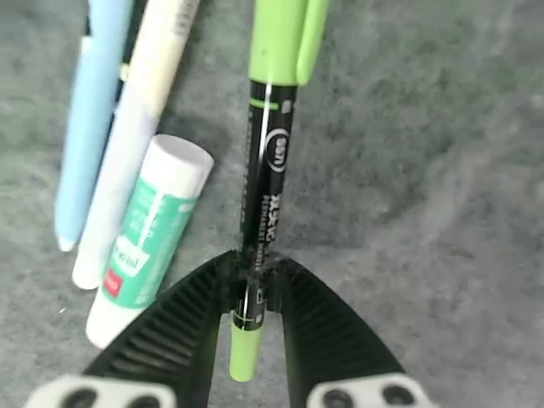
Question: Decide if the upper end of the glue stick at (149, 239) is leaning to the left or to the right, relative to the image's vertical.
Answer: right

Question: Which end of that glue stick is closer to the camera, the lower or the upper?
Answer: upper

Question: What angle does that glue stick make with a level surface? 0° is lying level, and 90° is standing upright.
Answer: 1°

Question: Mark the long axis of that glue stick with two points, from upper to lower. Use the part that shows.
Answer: (190, 142) and (102, 348)

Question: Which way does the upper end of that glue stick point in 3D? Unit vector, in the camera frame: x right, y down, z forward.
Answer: (0.45, -0.82, -0.37)

